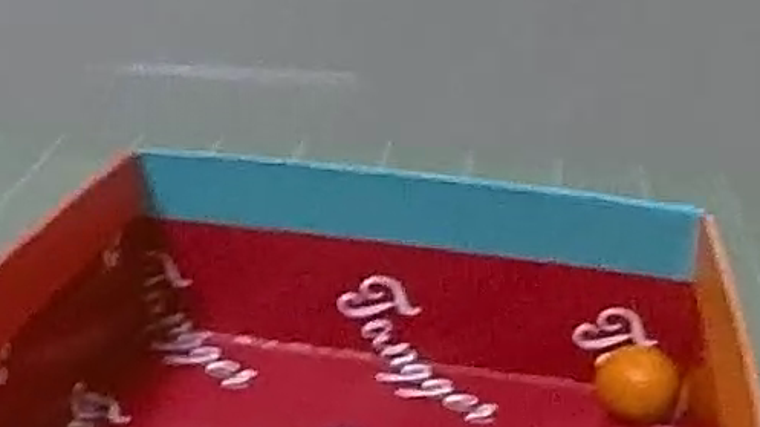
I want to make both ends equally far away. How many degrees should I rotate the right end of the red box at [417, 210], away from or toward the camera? turn it 8° away from the camera
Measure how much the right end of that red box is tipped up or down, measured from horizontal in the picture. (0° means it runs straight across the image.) 7° down
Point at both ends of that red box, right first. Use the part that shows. [696, 249] and [135, 179]
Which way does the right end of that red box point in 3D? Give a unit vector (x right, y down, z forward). x=0.98, y=0.11, z=-0.16
